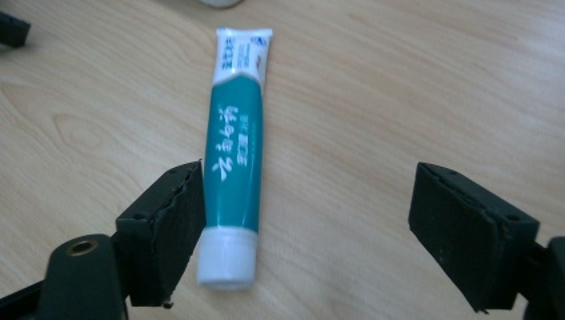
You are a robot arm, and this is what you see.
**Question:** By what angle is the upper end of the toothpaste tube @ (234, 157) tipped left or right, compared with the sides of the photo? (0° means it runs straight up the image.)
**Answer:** 3° right.

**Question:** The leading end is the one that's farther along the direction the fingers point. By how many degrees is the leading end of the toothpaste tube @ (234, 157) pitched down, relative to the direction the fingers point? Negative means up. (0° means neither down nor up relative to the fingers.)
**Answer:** -40

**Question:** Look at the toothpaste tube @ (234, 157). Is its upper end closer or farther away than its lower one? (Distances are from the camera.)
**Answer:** Farther away.

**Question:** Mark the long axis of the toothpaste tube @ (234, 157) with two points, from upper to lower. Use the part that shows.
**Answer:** (243, 26) and (227, 290)

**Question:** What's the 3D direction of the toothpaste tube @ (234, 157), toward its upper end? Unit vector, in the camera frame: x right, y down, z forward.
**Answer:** [-0.04, -0.85, 0.53]

